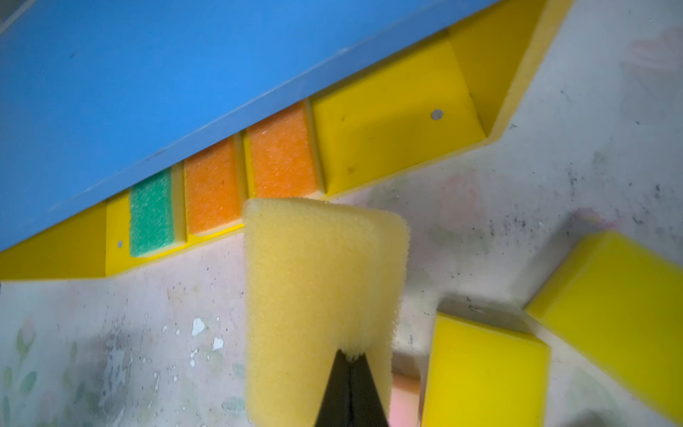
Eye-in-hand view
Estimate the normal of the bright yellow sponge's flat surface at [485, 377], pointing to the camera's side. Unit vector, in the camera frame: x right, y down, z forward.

x=-0.32, y=-0.18, z=-0.93

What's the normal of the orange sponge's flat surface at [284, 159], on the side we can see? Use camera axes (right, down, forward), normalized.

x=-0.34, y=-0.17, z=-0.92

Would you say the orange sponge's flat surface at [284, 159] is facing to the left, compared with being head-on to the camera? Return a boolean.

true

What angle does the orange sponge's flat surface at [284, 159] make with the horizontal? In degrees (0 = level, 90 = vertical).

1 degree

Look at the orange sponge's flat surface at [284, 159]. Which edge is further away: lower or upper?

upper

